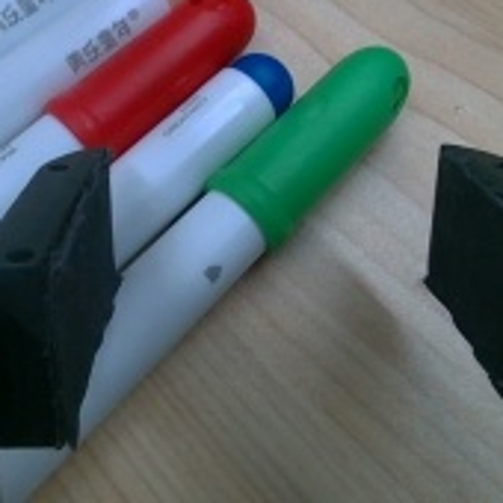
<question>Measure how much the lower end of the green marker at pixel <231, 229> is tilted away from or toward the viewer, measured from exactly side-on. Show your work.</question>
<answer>Ends: lower <58, 413>; upper <395, 54>
Axis, upper to lower (right, down, forward): x=-0.65, y=0.71, z=-0.25
Result: 17 deg toward the viewer</answer>
